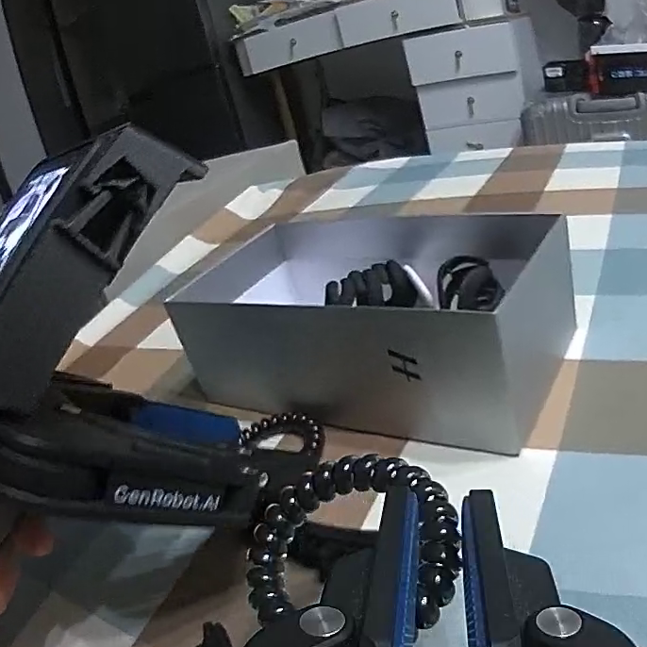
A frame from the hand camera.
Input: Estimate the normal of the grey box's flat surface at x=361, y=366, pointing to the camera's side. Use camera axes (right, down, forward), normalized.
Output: x=-0.55, y=0.51, z=-0.66
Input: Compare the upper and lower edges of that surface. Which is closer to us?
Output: Upper
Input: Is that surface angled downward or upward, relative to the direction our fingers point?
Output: Down
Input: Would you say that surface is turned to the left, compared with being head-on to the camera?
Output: Yep
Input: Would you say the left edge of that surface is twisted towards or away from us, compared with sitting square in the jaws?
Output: Away
